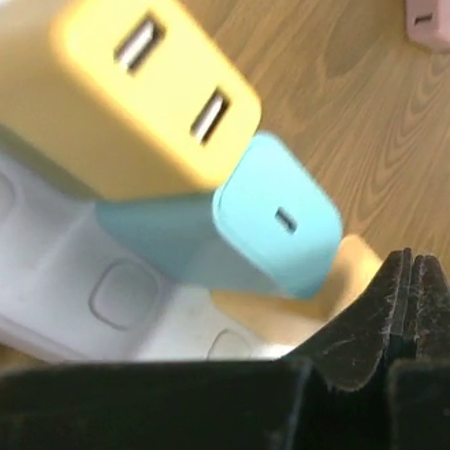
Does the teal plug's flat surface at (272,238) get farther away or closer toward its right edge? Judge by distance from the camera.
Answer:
farther away
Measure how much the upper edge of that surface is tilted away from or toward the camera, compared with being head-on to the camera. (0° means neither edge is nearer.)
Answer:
toward by 6 deg
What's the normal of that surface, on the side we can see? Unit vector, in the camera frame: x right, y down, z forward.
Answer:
x=0.65, y=0.06, z=-0.76
